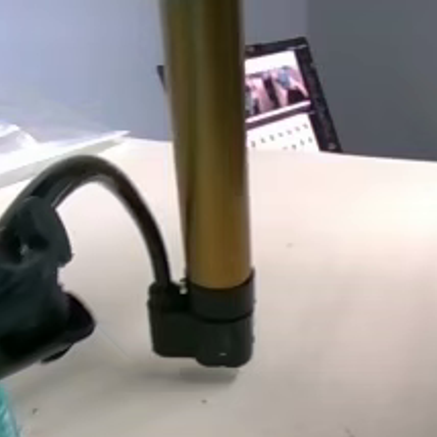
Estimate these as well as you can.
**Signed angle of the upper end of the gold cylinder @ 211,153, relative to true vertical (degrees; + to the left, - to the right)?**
2

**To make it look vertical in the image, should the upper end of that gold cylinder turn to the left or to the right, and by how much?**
Turn it right by 5 degrees.

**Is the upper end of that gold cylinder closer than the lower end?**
Yes.

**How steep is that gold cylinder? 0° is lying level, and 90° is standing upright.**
86 degrees.

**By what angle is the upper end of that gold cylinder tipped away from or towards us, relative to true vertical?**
Towards by 3 degrees.

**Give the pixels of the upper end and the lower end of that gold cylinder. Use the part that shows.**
198,0 and 222,289

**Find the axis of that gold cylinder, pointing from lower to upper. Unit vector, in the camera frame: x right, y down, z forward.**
(-0.05, -0.93, -0.36)

